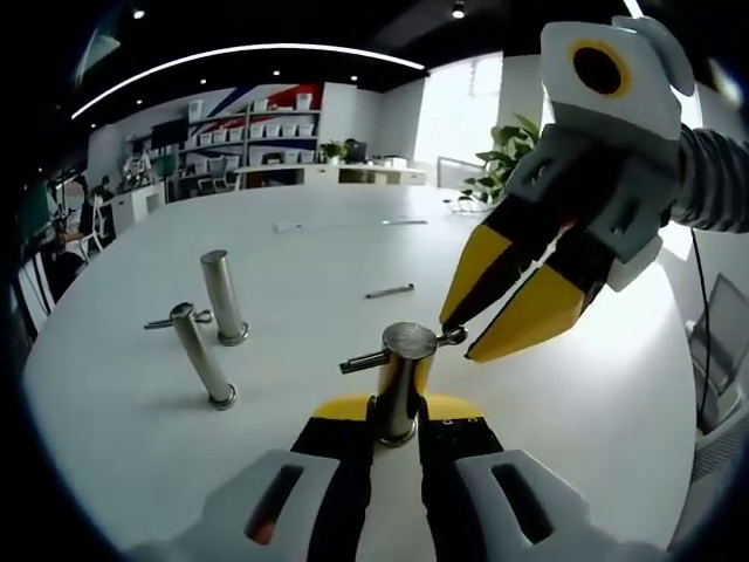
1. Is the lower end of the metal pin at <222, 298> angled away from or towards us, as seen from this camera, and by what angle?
Away from us by 30°.
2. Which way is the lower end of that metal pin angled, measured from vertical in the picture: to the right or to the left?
To the right.
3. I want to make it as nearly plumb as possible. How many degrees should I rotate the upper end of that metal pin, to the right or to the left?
Turn it to the right by 3°.
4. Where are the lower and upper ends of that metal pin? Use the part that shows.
<238, 343> and <210, 251>
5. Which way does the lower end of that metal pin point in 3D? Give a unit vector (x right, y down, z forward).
(-0.05, 0.86, 0.50)
